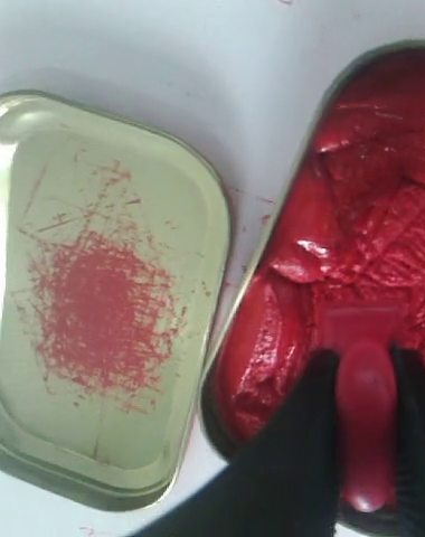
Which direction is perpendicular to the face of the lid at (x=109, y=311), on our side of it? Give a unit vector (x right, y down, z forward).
(-0.40, 0.31, -0.87)
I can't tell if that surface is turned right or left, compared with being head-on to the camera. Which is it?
Left
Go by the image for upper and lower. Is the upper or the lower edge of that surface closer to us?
The upper edge
